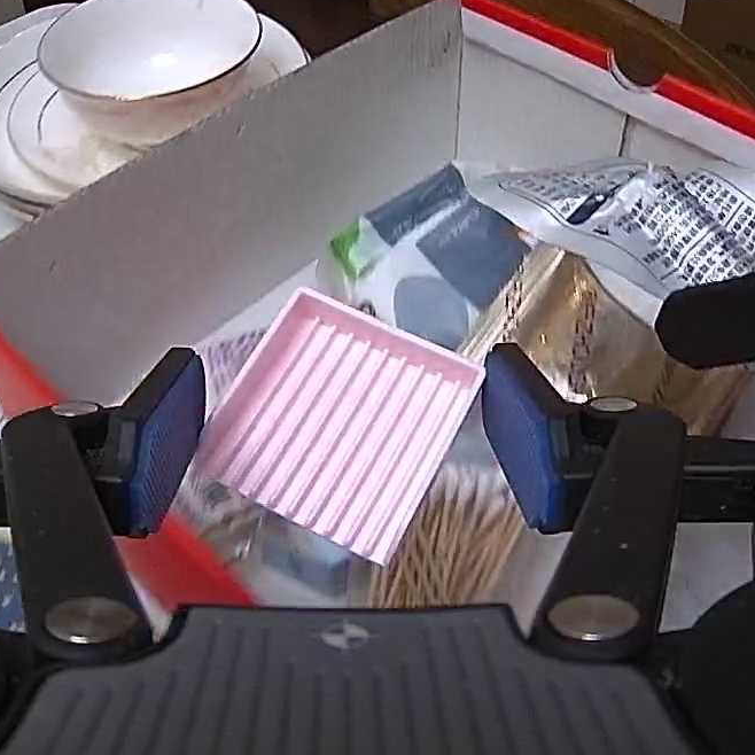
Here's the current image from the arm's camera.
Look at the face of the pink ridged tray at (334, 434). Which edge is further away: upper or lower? The upper edge.
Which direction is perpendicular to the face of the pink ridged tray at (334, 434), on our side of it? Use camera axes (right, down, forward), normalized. (0.02, -0.39, -0.92)
